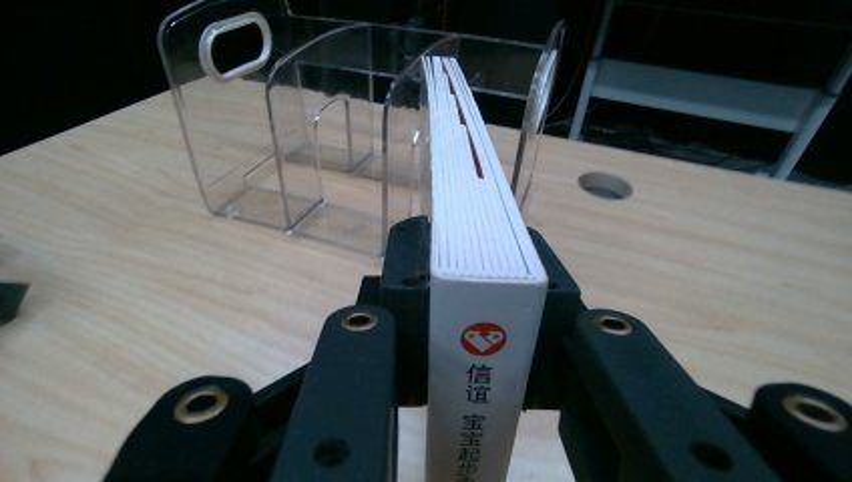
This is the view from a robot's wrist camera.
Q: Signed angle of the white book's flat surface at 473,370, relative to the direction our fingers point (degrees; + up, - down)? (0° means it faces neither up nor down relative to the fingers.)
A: -11
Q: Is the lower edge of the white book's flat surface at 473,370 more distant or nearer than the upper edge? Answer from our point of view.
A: More distant.
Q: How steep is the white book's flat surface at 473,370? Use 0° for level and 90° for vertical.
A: 80 degrees.
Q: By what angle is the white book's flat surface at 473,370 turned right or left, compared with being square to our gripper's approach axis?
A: 0 degrees.
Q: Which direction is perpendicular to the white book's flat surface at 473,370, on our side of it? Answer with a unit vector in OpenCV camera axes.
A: x=0.00, y=0.48, z=-0.87
